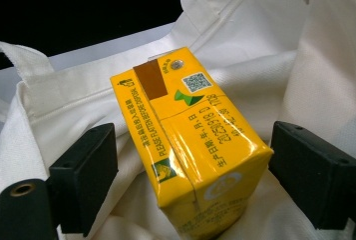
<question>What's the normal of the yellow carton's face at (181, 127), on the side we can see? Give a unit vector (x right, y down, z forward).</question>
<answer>[-0.13, -0.57, -0.81]</answer>
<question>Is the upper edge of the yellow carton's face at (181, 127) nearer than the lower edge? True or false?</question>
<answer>False</answer>
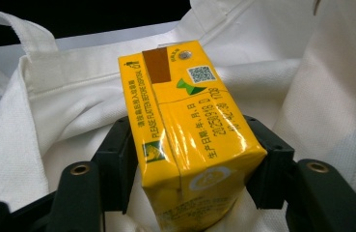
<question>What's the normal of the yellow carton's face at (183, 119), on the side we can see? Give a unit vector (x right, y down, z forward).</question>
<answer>[0.01, -0.50, -0.86]</answer>
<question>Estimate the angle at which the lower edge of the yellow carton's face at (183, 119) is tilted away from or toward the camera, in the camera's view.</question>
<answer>Toward by 29 degrees</answer>
